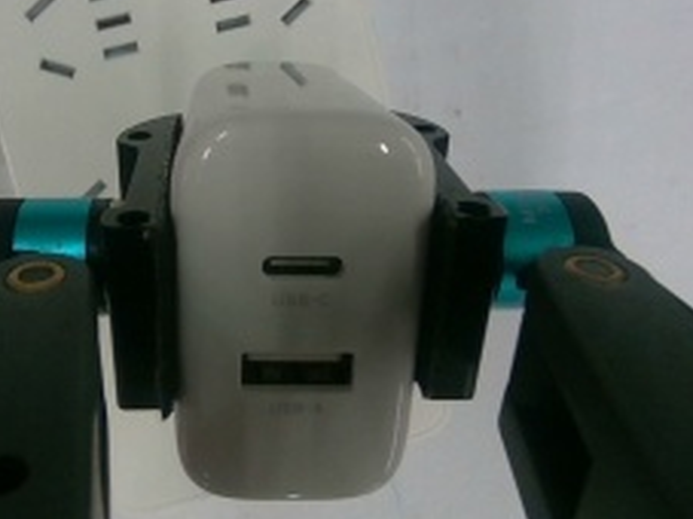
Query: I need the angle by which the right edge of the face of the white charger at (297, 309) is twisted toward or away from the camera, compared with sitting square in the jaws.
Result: 1 degree toward
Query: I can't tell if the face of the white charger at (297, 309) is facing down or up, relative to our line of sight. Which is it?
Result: down
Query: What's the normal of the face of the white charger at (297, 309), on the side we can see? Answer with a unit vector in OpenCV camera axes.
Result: (0.17, 0.33, -0.93)
